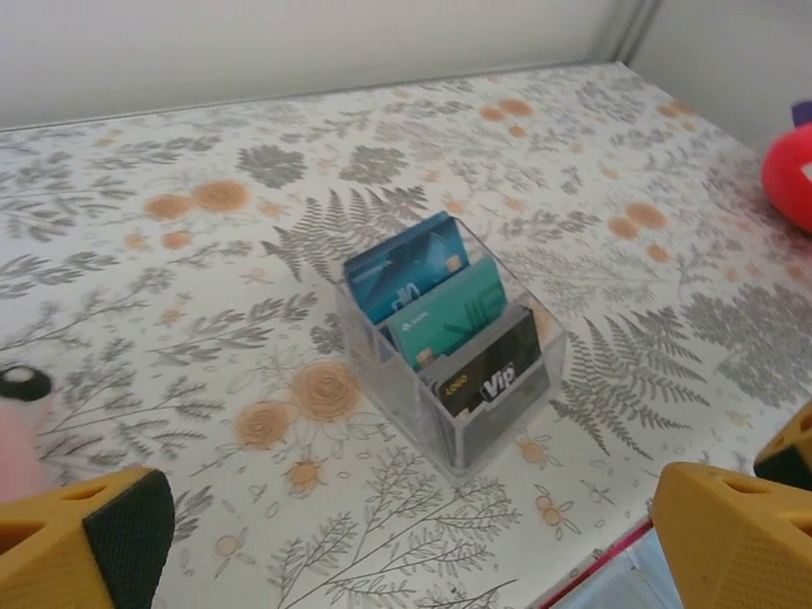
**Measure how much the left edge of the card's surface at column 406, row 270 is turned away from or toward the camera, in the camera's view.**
38° toward

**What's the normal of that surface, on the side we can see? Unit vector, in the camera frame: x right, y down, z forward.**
(0.61, -0.02, -0.79)

